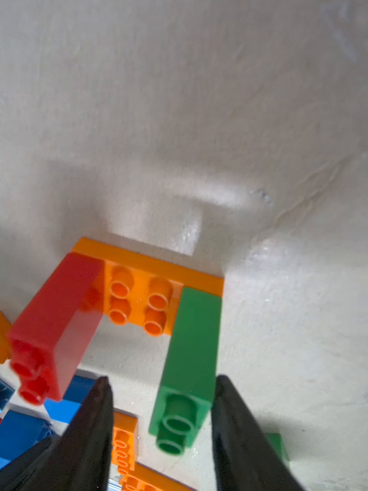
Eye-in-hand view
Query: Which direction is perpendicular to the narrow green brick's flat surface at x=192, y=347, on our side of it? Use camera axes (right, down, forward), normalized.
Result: [0.12, -0.75, -0.65]
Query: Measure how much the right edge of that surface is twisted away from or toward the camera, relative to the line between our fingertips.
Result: Away by 4°.
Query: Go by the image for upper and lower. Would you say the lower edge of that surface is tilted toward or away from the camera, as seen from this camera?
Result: Toward.
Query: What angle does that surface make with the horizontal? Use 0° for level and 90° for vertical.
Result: 86°.
